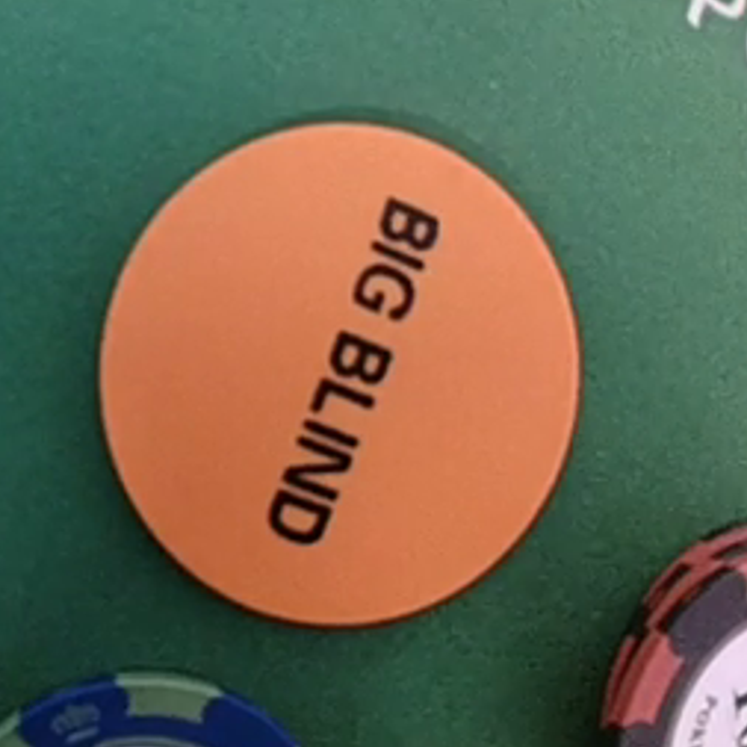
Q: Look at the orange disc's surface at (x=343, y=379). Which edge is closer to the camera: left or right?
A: The left edge.
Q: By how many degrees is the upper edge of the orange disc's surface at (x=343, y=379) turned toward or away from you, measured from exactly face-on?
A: 0 degrees.
